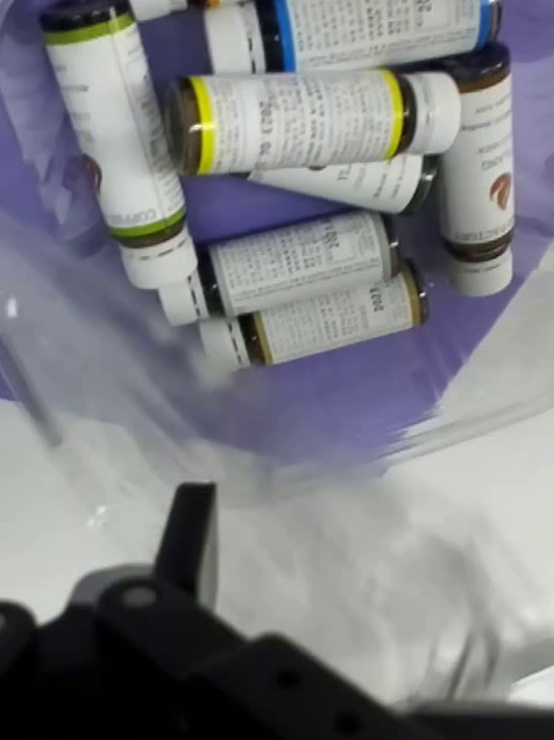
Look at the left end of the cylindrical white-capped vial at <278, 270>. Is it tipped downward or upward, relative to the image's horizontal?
Down

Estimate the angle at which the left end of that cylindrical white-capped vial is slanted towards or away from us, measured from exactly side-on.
0 degrees

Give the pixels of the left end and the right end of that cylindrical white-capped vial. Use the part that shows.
<161, 304> and <397, 236>

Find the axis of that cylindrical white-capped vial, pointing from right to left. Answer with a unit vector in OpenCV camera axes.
(-0.96, 0.27, 0.04)

